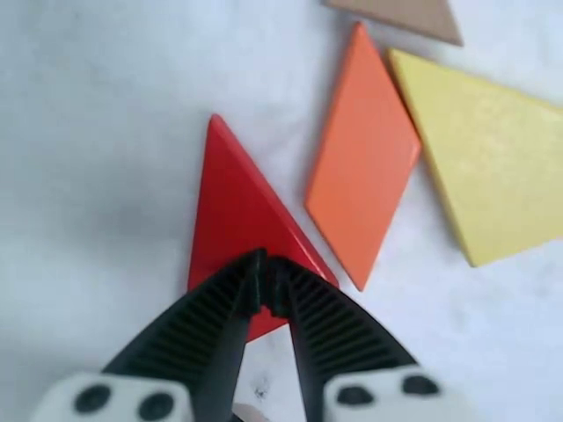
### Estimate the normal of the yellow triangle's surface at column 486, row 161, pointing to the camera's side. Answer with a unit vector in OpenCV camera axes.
x=-0.06, y=0.42, z=-0.90

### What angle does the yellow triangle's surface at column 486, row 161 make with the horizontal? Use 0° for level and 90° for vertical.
2 deg

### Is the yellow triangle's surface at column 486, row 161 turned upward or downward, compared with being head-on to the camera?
Downward

